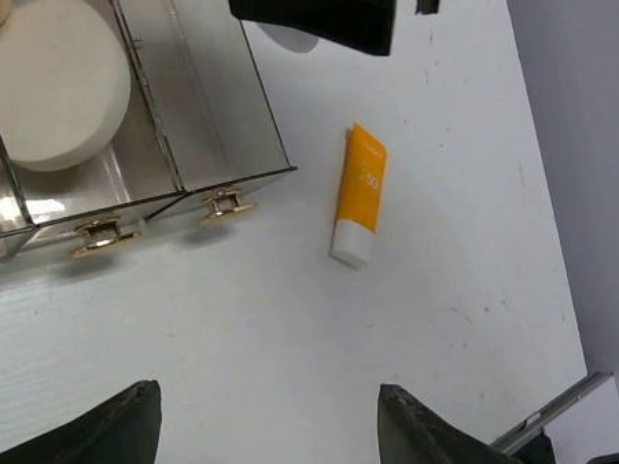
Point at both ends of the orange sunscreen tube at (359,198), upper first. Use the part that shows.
(371,125) and (348,266)

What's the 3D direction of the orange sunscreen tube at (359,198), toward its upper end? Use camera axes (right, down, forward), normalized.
(0.17, -0.87, 0.47)

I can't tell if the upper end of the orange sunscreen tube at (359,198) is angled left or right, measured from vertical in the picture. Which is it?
right

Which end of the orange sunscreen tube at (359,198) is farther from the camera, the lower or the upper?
upper

